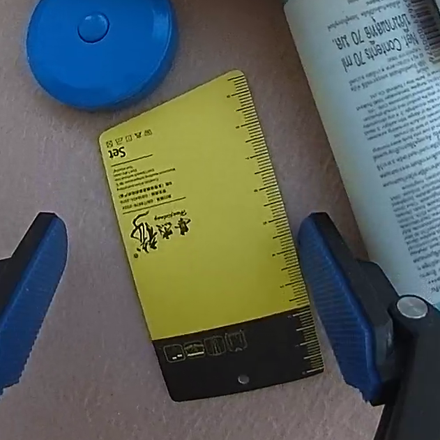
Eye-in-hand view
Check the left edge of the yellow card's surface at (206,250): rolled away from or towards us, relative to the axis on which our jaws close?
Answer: away
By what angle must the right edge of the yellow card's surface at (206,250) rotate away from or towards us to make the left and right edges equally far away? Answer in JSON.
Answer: {"turn": "away", "degrees": 7}
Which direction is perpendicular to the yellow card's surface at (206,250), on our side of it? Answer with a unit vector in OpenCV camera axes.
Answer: [-0.09, 0.06, -0.99]
